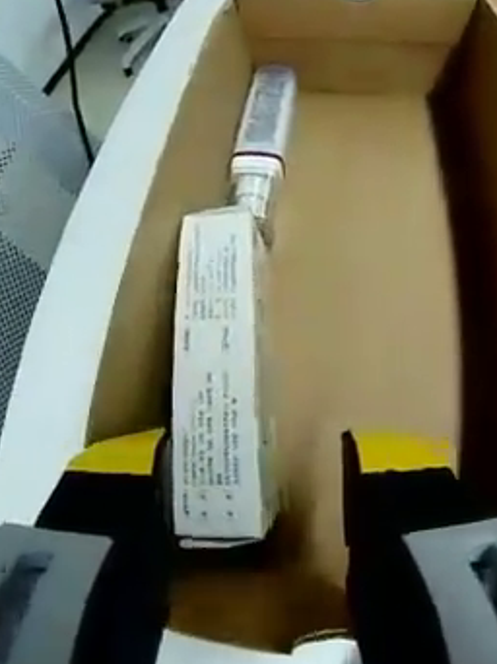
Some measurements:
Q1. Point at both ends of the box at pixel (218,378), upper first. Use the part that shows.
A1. (218,208) and (223,547)

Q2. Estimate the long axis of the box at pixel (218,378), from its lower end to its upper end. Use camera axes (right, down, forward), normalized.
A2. (-0.04, -0.90, 0.43)

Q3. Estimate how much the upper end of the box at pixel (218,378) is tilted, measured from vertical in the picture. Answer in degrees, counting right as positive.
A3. -1

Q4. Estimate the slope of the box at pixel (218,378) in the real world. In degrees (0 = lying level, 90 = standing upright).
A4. 6°.

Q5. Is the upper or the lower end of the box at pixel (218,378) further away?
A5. Upper.

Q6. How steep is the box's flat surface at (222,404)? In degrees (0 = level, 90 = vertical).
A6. 8°.

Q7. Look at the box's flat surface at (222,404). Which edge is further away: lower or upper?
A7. Upper.

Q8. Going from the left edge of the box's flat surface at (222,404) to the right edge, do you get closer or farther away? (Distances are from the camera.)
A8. Closer.

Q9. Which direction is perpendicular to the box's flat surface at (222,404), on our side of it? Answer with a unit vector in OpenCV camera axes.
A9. (-0.12, -0.42, -0.90)

